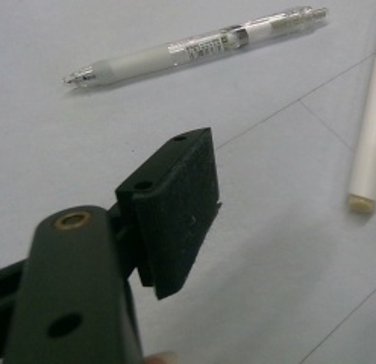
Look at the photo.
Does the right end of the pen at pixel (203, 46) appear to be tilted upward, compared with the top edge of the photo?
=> yes
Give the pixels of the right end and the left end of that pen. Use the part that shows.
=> (327, 12) and (64, 84)
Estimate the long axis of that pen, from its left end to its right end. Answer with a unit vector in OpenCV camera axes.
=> x=0.93, y=-0.36, z=-0.09
